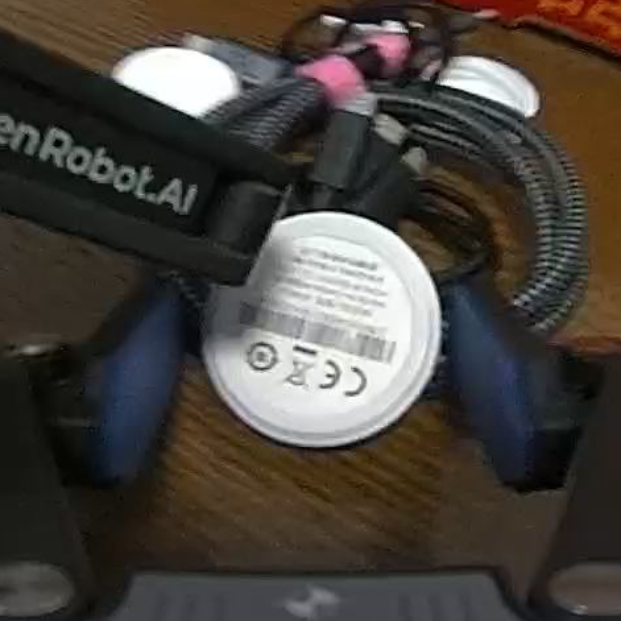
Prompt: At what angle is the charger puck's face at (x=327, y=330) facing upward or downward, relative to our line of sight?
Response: Up by 18°

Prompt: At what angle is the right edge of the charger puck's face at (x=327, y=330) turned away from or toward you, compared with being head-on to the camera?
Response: Toward by 1°

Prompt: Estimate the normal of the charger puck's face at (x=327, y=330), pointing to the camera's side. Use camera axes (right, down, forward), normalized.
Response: x=-0.03, y=-0.33, z=-0.94

